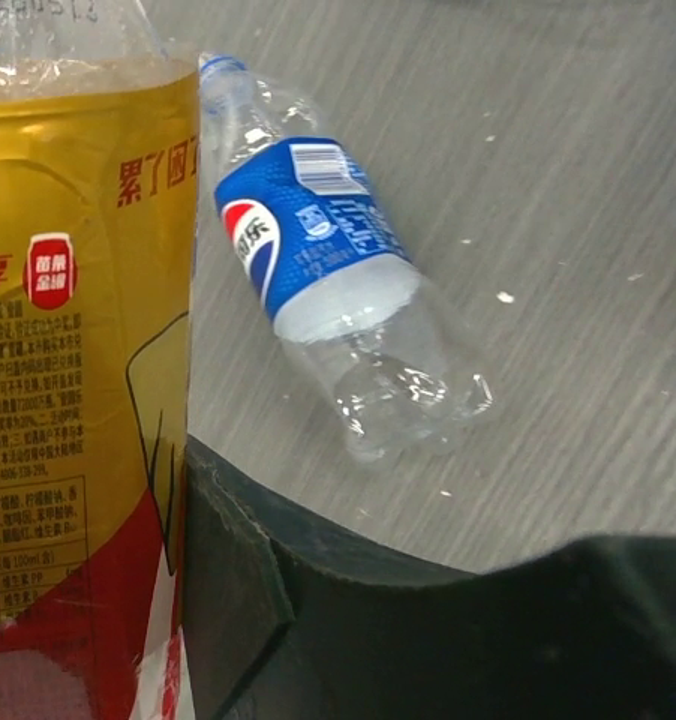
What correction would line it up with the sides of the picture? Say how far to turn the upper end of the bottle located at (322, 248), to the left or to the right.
Turn it right by 32 degrees.
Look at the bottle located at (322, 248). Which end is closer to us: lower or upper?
Lower.
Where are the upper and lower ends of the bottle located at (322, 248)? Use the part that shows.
(200, 56) and (447, 450)
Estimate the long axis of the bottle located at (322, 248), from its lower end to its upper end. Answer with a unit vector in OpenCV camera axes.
[-0.42, -0.81, 0.42]
